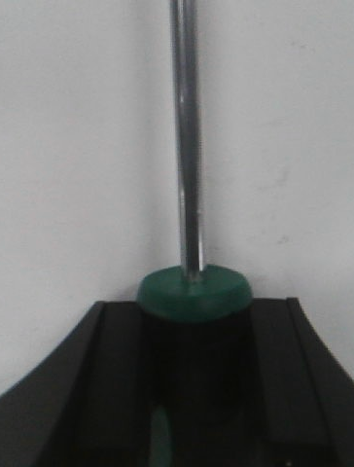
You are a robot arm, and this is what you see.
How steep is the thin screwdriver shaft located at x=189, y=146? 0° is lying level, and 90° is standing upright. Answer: 3 degrees
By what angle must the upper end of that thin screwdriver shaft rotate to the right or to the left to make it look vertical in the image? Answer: Turn it 3 degrees right
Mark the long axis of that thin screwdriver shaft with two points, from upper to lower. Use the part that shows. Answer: x=182, y=0 and x=195, y=280
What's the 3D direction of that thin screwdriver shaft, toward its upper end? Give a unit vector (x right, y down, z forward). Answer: (-0.05, -0.96, -0.28)
